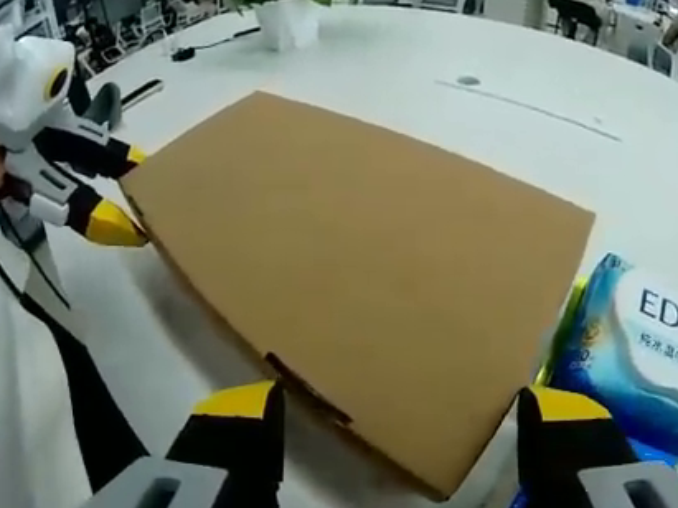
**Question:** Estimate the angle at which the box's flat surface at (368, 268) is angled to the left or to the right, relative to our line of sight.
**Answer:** 7° left

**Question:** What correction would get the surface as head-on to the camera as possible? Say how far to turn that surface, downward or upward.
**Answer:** turn it 37° down

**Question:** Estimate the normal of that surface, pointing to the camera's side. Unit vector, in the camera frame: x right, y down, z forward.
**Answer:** x=-0.16, y=-0.64, z=-0.76

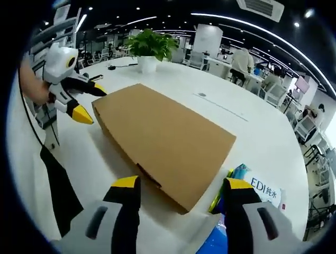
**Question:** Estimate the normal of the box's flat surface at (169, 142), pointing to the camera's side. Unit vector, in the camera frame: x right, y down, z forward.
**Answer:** x=0.08, y=-0.74, z=-0.67

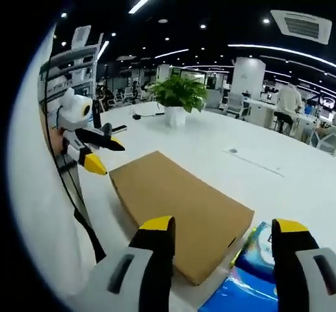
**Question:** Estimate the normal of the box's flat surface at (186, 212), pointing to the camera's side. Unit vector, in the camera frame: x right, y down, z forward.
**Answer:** x=-0.07, y=-0.86, z=-0.50

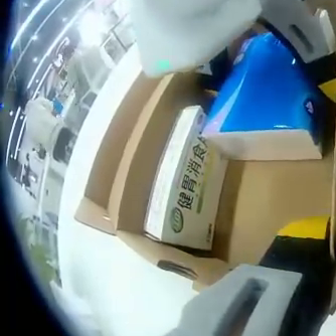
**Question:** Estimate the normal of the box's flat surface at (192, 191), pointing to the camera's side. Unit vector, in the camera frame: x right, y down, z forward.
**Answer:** x=0.62, y=0.09, z=-0.78

